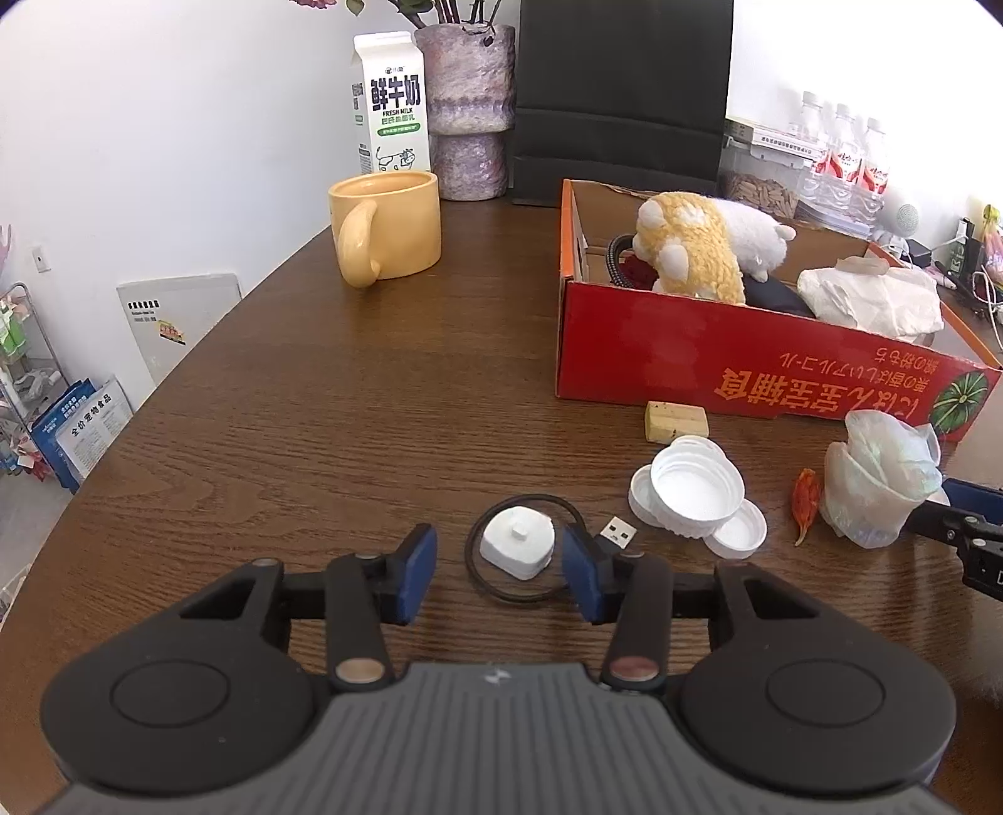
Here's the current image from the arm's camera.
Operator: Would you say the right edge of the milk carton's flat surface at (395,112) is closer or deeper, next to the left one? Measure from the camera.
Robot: deeper
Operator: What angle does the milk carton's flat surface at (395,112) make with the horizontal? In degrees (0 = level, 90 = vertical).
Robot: 89 deg
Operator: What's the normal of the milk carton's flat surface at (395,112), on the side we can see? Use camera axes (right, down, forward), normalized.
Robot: (0.48, 0.56, -0.68)
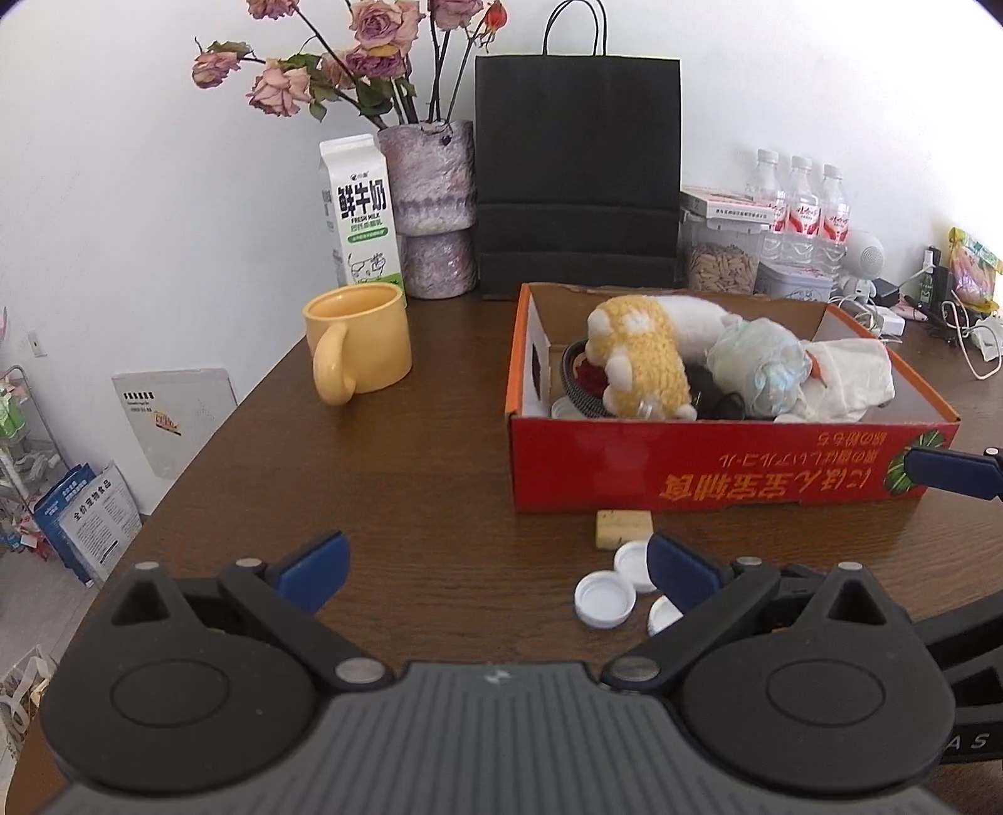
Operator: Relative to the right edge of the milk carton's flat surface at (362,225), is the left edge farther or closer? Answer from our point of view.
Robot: closer
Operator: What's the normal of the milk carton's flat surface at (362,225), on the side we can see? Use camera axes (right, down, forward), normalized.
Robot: (0.52, 0.42, -0.74)
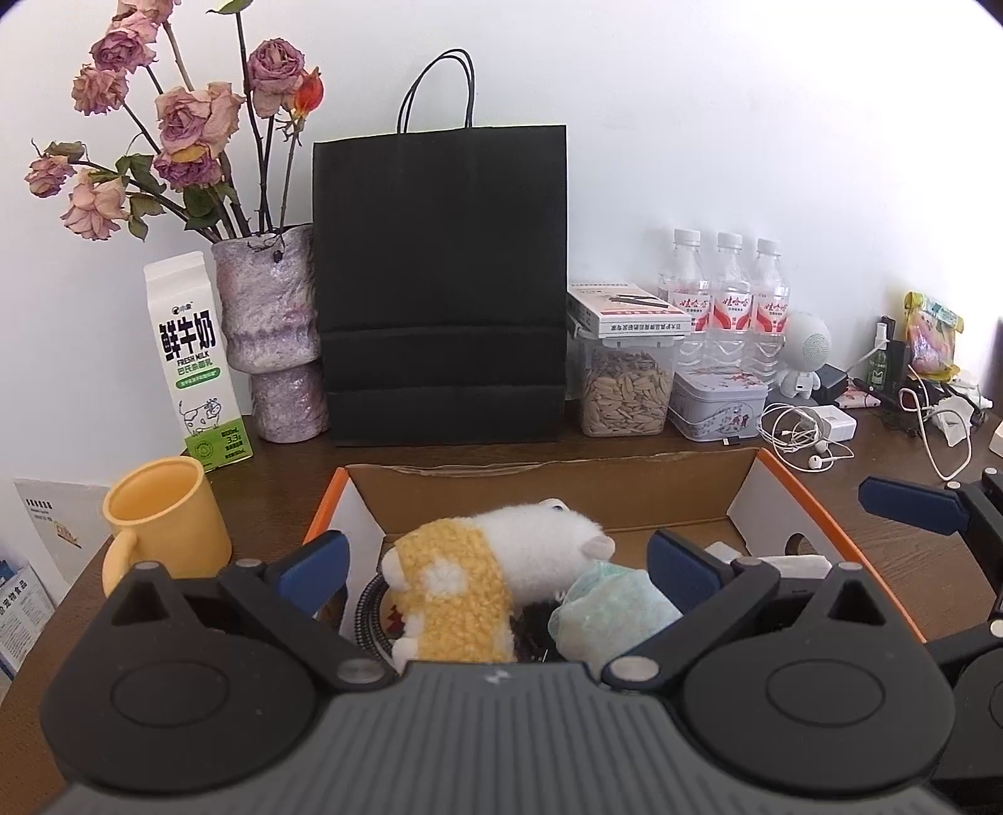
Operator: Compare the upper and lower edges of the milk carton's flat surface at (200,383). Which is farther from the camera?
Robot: the lower edge
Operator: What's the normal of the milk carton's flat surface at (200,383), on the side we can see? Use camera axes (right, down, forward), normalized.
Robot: (0.64, 0.29, -0.71)
